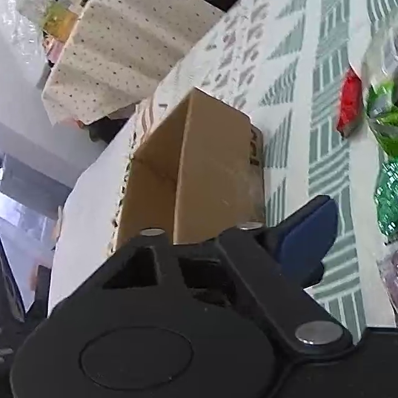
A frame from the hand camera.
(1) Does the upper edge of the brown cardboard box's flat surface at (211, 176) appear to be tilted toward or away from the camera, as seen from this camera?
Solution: away
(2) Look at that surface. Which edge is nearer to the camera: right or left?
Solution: left
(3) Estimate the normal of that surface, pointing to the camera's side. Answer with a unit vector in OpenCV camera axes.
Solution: x=0.47, y=-0.48, z=-0.74
